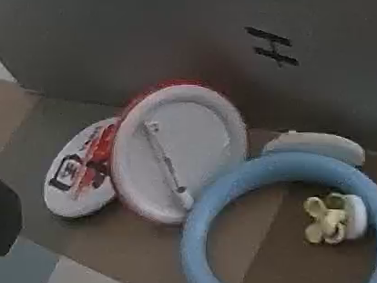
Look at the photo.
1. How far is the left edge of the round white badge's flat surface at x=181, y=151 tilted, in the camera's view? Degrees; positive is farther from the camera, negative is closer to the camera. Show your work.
Normal (right, down, forward): x=0.13, y=0.14, z=-0.98
Result: -7
